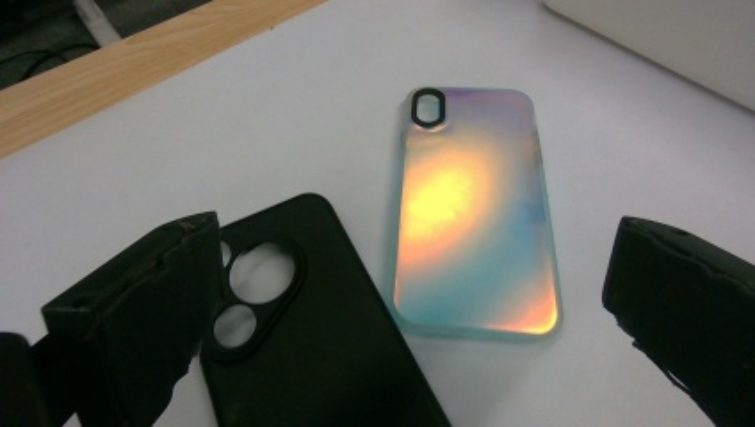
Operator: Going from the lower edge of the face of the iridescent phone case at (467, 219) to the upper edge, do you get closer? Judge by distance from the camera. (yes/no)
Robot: No
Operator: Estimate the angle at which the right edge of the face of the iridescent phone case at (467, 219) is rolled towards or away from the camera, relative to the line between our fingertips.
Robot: 0°
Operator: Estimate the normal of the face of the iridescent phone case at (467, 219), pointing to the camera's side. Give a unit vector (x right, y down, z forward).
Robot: (0.01, -0.51, -0.86)
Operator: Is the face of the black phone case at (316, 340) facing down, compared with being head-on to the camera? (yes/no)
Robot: No
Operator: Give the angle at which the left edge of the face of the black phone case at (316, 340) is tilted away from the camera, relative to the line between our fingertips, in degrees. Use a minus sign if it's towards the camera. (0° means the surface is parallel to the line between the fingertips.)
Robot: 0
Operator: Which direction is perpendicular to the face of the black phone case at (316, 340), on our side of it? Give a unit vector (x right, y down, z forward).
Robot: (0.01, -0.51, -0.86)
